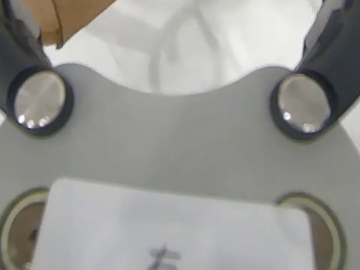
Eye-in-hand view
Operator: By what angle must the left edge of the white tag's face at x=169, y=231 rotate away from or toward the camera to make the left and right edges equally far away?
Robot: Turn it 2° toward the camera.
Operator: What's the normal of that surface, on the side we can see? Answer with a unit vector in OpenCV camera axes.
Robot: (-0.01, -0.25, -0.97)
